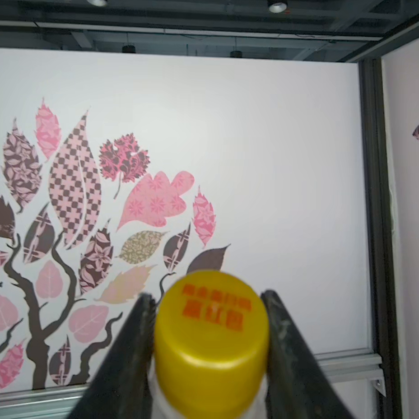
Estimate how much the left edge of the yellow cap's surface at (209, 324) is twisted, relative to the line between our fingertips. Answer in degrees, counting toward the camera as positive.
2
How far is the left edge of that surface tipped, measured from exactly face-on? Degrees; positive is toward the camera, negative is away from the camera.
3
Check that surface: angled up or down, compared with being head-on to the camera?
Up.
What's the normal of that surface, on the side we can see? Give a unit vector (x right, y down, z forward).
(0.05, -0.76, -0.65)
